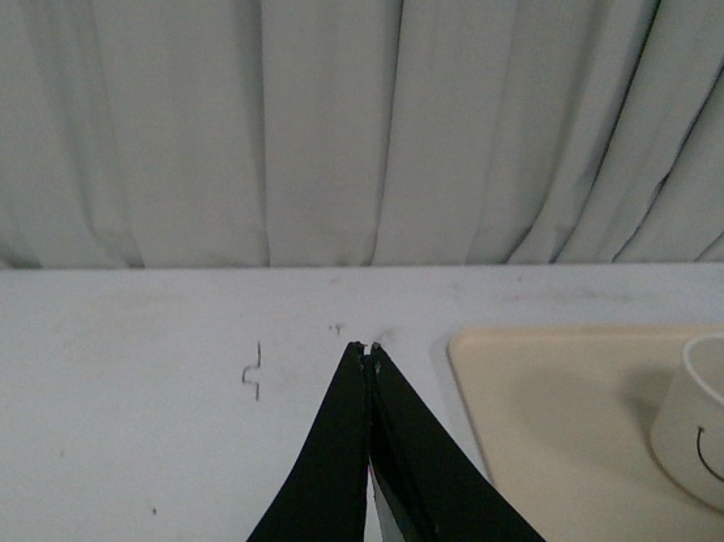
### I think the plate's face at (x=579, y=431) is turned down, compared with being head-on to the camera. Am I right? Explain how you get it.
Normal (right, down, forward): [0.05, -0.84, -0.53]
Result: No

